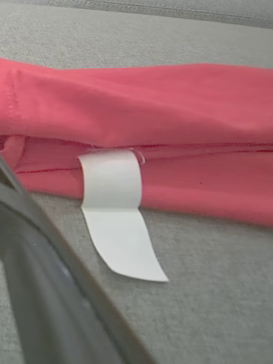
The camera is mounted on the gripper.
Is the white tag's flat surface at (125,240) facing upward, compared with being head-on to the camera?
yes

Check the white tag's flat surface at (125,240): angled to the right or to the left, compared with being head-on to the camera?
right

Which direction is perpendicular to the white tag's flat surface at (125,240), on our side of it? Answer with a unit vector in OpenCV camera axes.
x=0.42, y=-0.61, z=-0.67

